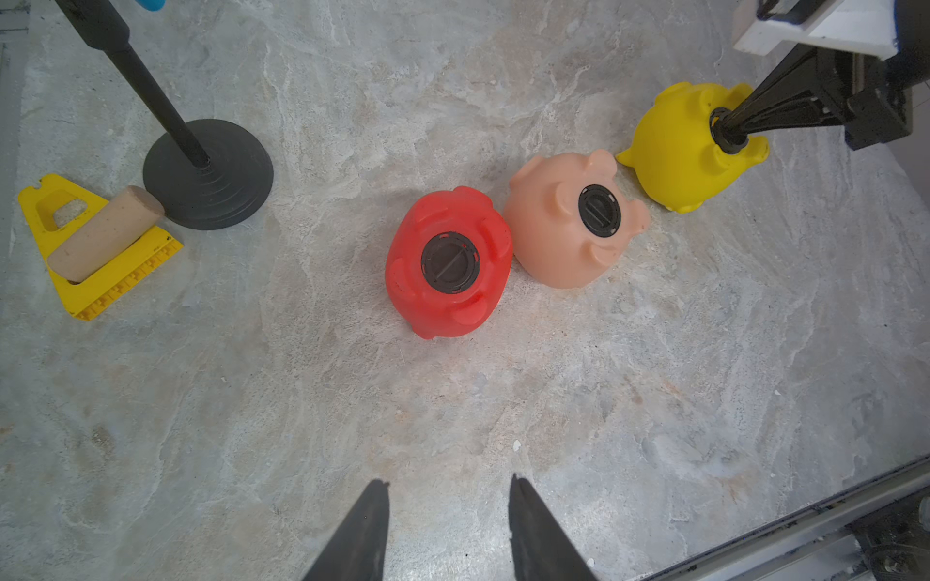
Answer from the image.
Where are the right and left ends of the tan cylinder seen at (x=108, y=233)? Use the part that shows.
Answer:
(x=152, y=195) and (x=59, y=275)
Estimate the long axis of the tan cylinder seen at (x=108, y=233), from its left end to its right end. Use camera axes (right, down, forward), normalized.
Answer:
[0.76, -0.64, 0.10]
